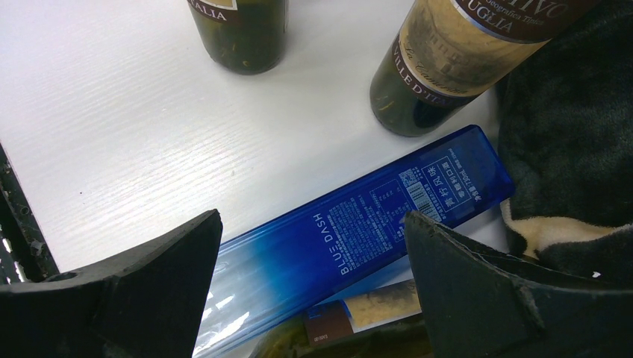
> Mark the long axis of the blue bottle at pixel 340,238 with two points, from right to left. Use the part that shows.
493,147 and 182,330
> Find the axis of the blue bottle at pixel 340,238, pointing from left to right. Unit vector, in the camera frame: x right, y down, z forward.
x=0.87, y=-0.47, z=0.16
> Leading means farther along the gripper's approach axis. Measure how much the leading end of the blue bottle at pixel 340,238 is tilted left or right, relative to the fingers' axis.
62 deg right
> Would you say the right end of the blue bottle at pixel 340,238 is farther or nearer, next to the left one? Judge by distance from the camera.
farther
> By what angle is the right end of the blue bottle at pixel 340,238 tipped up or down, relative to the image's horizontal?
30 deg up
